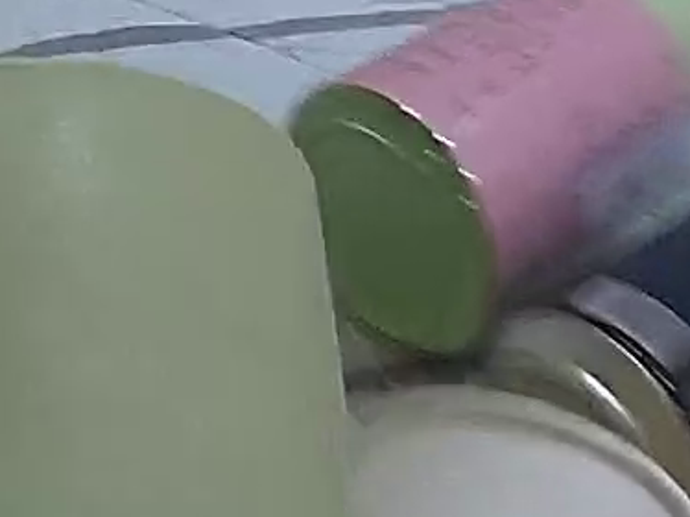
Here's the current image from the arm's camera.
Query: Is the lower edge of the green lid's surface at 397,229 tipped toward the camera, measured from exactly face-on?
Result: no
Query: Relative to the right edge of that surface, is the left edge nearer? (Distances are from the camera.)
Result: no
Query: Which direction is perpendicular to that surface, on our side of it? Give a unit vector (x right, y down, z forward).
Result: [-0.68, 0.40, -0.61]
